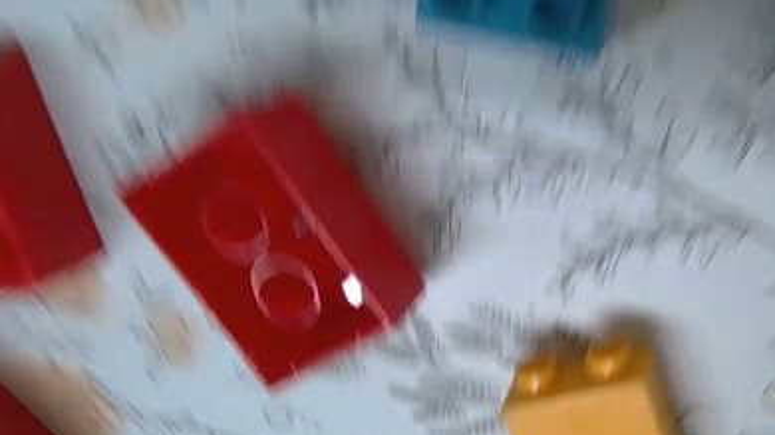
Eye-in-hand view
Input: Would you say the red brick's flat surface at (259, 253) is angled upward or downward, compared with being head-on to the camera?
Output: downward
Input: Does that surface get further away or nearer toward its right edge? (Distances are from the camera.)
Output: nearer
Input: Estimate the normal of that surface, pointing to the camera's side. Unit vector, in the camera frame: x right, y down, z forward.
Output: x=-0.37, y=0.31, z=-0.88
